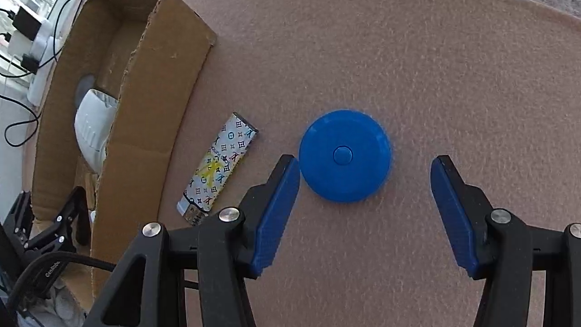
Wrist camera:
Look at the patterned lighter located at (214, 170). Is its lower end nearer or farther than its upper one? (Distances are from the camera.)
Farther.
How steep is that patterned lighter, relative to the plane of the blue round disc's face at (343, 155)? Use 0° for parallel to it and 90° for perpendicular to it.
0°.
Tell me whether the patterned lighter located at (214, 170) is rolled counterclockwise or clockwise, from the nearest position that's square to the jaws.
Clockwise.
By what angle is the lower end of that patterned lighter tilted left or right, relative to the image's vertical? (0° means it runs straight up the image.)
Left by 29°.
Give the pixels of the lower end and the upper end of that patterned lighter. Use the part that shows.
(188, 222) and (244, 118)
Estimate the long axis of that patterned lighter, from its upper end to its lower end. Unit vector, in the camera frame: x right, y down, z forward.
(-0.52, 0.84, 0.15)
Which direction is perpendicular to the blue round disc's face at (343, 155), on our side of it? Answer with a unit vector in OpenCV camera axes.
(-0.35, -0.05, -0.94)
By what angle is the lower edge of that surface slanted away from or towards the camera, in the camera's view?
Towards by 4°.
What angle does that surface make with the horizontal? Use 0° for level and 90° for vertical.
2°.
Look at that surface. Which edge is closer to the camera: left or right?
Right.
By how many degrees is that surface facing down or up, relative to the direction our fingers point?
Up by 33°.
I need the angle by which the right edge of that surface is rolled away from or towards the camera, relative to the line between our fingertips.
Towards by 6°.
